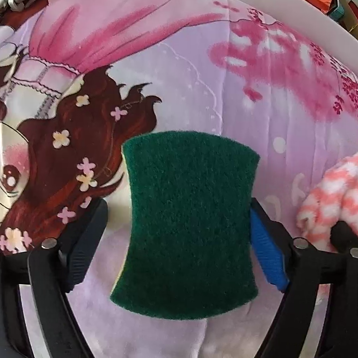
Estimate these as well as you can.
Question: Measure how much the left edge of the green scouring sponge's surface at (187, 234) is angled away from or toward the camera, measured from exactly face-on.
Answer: toward by 12 deg

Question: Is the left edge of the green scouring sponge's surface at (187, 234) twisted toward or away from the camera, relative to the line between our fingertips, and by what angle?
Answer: toward by 8 deg

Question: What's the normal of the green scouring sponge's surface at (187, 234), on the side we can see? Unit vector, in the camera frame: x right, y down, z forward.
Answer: [0.18, -0.18, -0.97]

